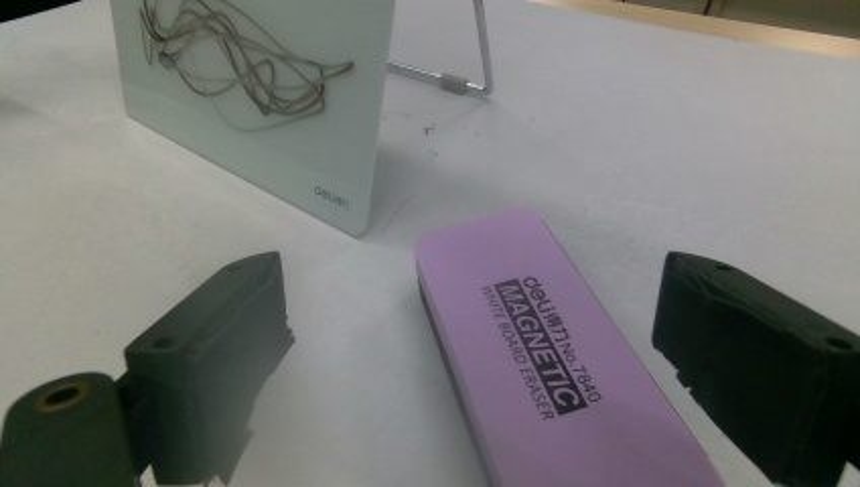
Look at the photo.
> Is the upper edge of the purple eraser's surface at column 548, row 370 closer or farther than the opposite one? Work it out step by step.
Normal (right, down, forward): x=-0.07, y=-0.68, z=-0.73
Result: Farther.
